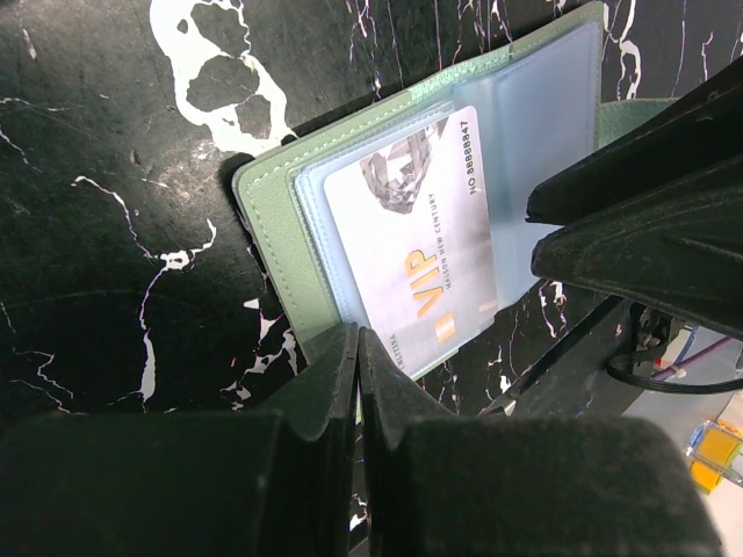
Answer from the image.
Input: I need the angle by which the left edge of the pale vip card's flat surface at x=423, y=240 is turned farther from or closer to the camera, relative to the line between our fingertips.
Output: 34° closer
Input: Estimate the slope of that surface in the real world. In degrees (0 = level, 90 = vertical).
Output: 2°
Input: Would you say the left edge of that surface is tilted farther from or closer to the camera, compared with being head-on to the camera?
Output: closer
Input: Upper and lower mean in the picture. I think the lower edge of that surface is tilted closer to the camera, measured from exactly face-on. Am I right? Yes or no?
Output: no
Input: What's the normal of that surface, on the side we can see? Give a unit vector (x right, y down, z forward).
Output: (0.57, 0.34, -0.75)
